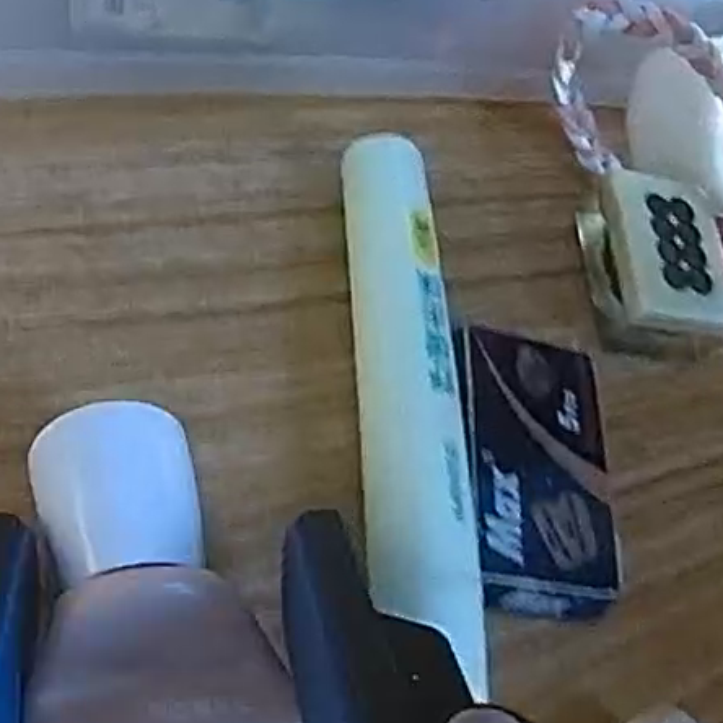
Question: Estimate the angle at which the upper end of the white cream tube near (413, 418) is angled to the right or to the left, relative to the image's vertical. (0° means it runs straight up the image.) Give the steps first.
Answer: Ends: upper (378, 134); lower (434, 703)
Result: To the left by 6°

